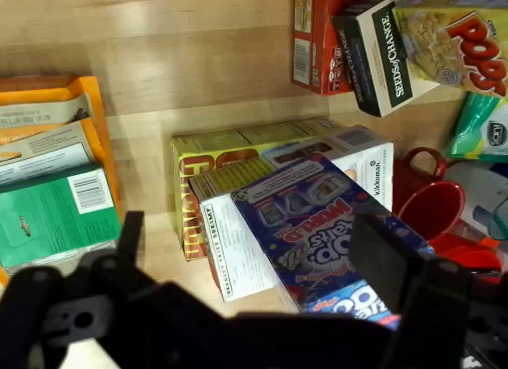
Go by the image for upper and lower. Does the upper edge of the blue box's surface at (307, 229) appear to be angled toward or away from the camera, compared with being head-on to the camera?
Away from the camera

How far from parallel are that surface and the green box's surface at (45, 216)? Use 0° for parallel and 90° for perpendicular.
80 degrees

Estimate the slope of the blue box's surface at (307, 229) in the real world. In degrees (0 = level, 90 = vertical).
80 degrees

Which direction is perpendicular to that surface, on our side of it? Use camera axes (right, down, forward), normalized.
[-0.11, -0.75, -0.65]

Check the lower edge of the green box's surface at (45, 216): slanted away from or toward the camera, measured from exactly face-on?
Away from the camera

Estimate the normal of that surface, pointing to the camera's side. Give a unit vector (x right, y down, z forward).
[0.38, 0.42, -0.82]

